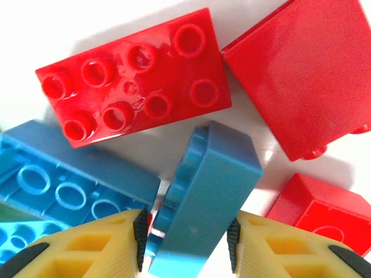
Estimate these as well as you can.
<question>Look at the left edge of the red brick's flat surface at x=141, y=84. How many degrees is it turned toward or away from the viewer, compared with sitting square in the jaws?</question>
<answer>away from the viewer by 7 deg</answer>
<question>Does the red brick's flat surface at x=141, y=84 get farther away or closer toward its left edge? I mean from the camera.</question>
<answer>farther away</answer>
